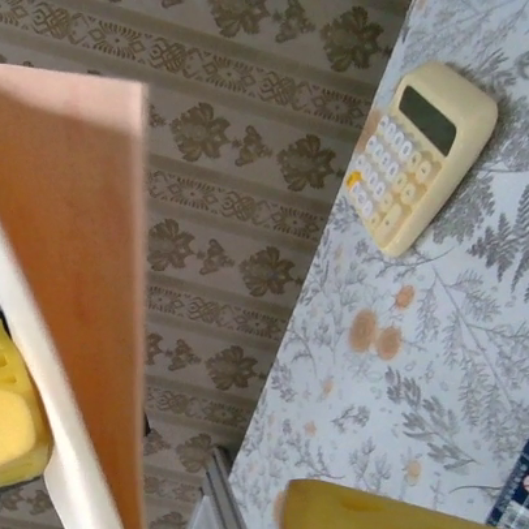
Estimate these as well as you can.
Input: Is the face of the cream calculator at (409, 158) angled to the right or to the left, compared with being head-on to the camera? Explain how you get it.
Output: Normal (right, down, forward): [-0.89, -0.25, -0.39]
Result: Left
